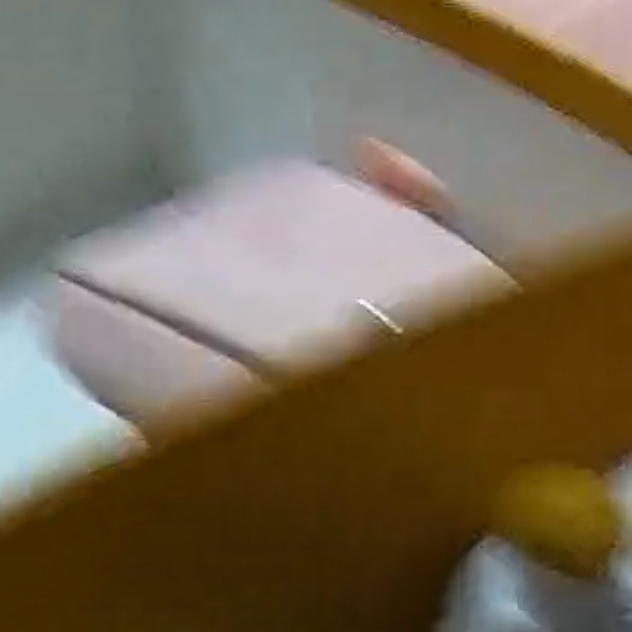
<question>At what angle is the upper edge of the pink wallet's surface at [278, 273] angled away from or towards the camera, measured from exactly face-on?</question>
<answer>59 degrees away</answer>
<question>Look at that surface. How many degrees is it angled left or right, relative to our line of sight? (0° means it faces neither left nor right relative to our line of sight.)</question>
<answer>6 degrees right</answer>
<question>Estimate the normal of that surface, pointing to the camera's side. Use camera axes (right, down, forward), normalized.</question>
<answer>x=0.07, y=-0.84, z=-0.54</answer>
